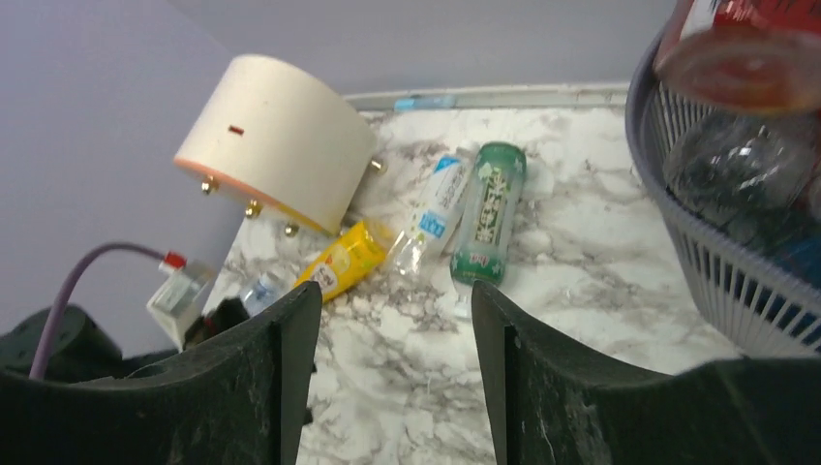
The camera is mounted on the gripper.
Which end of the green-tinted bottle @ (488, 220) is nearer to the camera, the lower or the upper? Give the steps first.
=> Ends: upper (507, 143); lower (470, 295)
Axis, lower to upper (right, down, forward): (0.28, -0.92, 0.28)
Result: lower
